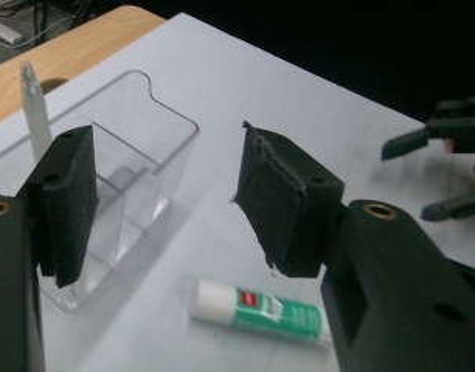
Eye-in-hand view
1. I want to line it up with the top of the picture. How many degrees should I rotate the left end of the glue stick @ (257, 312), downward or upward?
Turn it down by 13 deg
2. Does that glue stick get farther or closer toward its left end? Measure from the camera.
Closer
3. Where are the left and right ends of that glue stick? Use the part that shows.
(191, 296) and (332, 329)
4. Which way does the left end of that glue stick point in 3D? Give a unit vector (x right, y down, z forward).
(-0.95, -0.22, -0.21)
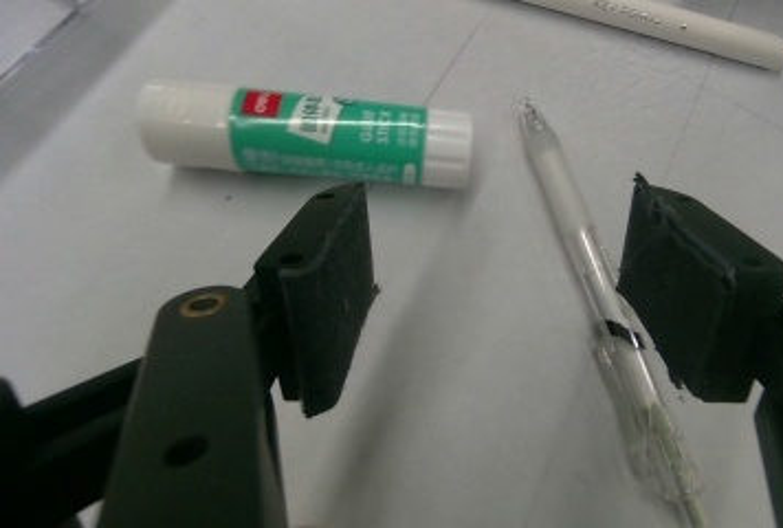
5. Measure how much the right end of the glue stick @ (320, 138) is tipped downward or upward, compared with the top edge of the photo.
Down by 6 deg
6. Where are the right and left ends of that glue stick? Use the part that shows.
(471, 153) and (137, 120)
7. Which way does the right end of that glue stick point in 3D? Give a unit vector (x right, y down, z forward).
(1.00, 0.08, -0.05)
